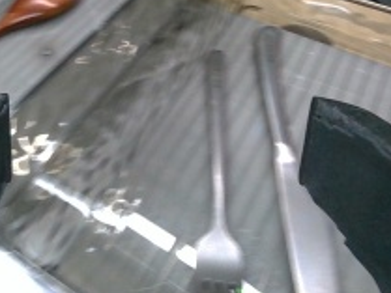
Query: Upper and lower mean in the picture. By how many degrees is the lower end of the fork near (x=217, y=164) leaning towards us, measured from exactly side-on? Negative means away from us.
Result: 32
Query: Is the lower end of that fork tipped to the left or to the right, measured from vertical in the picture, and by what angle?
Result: To the right by 2°.
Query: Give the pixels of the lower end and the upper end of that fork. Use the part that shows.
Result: (x=221, y=289) and (x=214, y=51)
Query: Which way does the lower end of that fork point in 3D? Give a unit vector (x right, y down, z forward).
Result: (-0.02, 0.85, -0.53)
